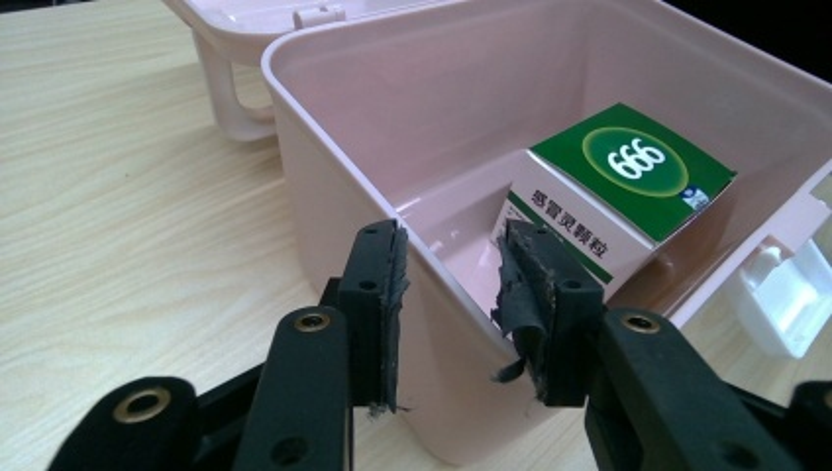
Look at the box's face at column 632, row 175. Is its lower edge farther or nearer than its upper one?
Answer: Nearer.
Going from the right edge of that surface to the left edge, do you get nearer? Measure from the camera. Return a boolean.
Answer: True
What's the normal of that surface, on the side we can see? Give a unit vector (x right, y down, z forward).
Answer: (0.11, -0.60, -0.79)
